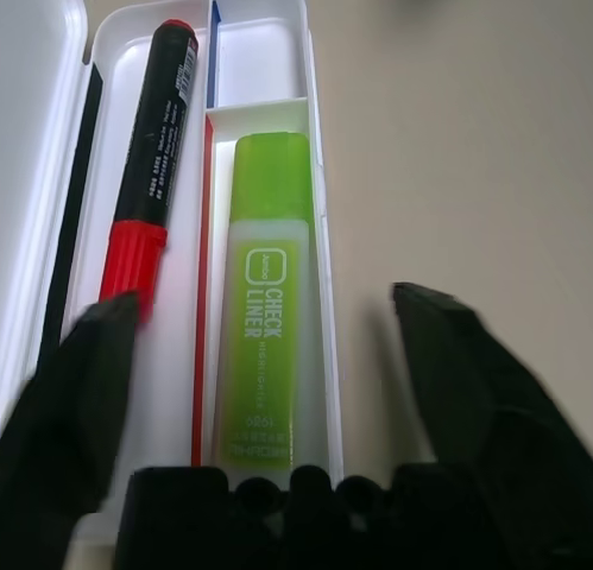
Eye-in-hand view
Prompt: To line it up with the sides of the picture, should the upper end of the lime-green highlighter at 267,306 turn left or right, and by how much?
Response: Turn it left by 4°.

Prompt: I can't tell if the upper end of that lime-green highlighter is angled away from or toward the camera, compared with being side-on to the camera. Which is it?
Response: Away.

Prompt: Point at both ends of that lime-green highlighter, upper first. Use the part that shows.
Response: 281,133 and 253,483

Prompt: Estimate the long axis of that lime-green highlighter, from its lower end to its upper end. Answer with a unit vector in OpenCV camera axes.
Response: [0.05, -0.92, 0.39]

